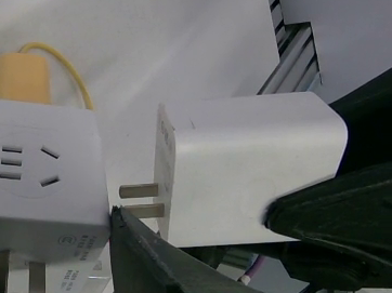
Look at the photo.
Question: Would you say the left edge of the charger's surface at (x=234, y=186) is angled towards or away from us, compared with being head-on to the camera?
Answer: Towards.

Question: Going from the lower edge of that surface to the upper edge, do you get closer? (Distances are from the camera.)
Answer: Yes.

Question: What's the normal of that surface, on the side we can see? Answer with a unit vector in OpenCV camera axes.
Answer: (0.25, 0.54, -0.81)

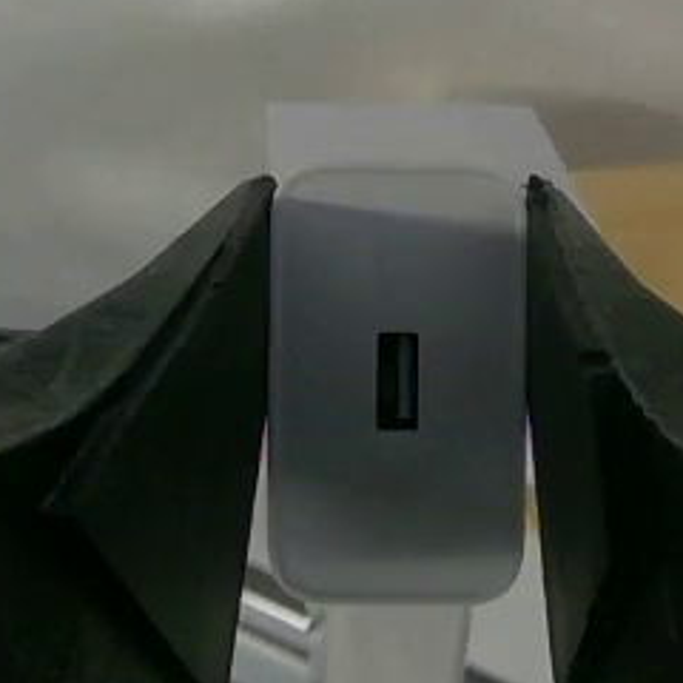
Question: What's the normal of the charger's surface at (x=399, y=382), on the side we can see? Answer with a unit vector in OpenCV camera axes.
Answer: (-0.04, 0.26, -0.96)

